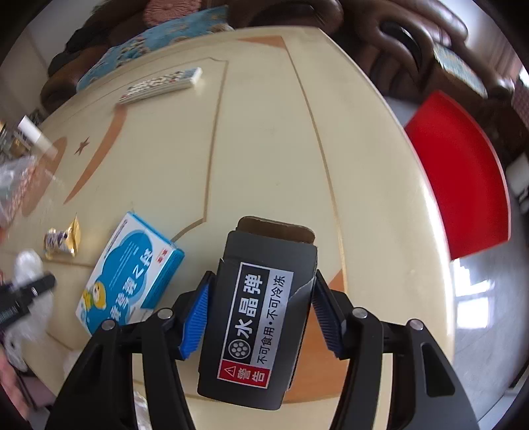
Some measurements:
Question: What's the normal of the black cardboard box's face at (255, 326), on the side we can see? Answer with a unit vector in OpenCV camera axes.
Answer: x=0.01, y=-0.43, z=-0.90

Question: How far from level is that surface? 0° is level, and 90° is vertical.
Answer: 5°

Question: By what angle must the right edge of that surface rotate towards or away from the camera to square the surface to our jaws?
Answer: turn it 1° away from the camera

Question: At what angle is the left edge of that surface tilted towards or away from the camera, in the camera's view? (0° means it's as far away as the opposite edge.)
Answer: 2° away from the camera

